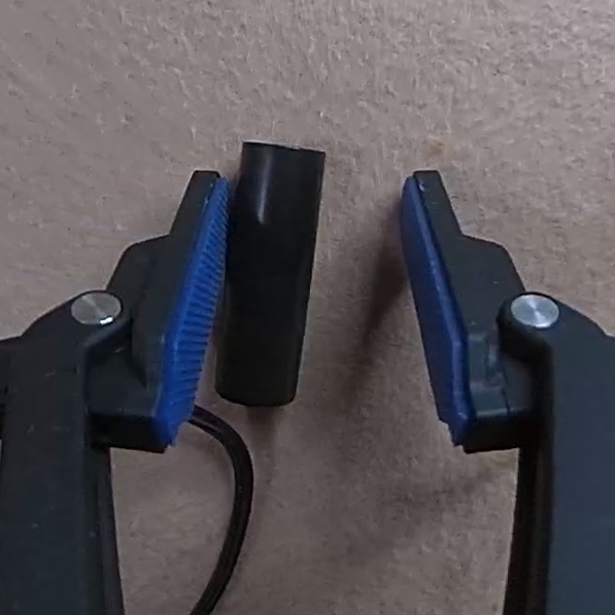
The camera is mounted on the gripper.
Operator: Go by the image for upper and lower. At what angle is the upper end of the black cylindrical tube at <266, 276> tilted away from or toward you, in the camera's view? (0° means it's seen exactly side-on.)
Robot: toward by 7°
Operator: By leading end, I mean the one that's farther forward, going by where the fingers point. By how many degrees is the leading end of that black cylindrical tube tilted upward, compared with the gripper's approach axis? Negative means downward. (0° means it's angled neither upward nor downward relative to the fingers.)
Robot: 59
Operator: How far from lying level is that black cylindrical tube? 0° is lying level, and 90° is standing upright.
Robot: 4°
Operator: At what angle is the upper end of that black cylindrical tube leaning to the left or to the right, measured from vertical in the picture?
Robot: right by 8°
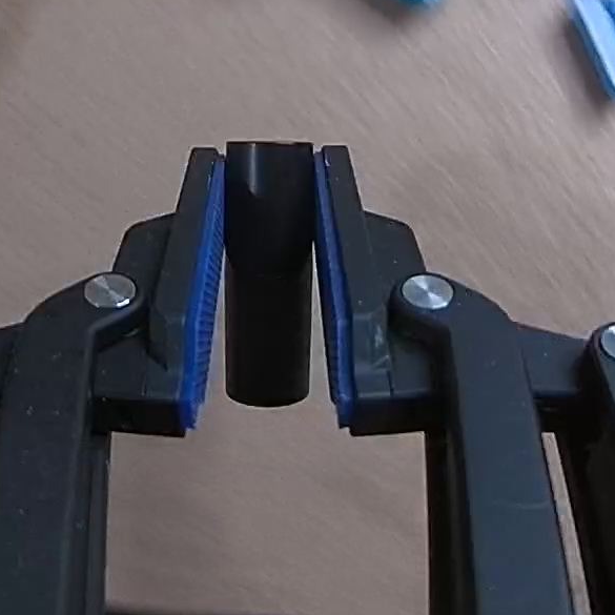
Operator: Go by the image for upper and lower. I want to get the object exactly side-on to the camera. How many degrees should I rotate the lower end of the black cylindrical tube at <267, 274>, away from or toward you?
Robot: turn it toward me by 16°
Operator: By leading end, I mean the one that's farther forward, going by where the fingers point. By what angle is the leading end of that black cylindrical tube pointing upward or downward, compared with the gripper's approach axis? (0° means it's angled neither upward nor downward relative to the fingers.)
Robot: up by 67°
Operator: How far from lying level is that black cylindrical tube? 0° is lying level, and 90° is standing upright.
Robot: 16°
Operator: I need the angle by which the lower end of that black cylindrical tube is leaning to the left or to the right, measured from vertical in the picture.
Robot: left by 1°
